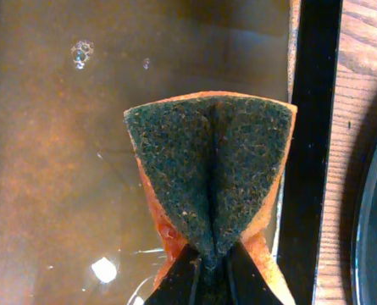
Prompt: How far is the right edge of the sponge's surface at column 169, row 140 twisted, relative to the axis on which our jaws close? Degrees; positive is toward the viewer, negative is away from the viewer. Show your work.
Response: Normal (right, down, forward): (-0.07, -0.18, -0.98)
Line between the fingertips: (1.00, 0.01, -0.09)
Result: -1

